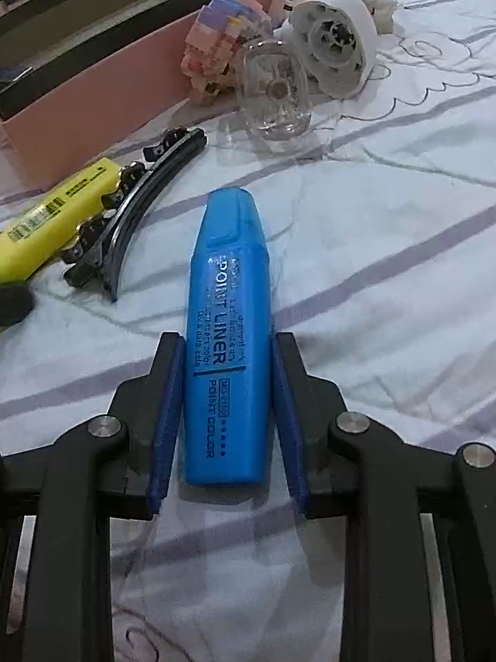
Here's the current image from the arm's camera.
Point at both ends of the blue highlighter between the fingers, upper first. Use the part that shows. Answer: x=229, y=187 and x=226, y=487
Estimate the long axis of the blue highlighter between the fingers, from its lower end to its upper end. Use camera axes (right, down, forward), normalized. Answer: [-0.01, -0.90, 0.44]
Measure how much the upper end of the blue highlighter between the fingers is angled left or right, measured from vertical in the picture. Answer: 1 degree right
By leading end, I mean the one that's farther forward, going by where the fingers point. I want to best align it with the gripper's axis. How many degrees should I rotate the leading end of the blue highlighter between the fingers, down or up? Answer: turn it 37 degrees down
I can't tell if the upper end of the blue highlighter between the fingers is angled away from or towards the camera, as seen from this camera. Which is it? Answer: away from the camera
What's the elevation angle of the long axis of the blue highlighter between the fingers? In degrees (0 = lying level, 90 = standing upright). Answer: 3 degrees
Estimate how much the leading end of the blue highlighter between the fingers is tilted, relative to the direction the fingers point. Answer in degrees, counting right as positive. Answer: 1
